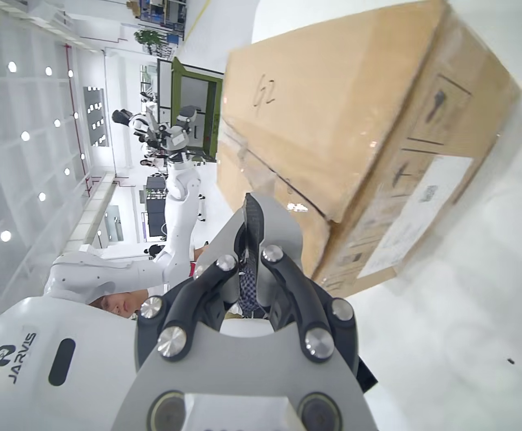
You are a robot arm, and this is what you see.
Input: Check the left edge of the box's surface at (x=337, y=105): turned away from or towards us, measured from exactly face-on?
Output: Away.
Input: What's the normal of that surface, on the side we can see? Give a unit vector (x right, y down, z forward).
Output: x=-0.88, y=0.07, z=-0.47
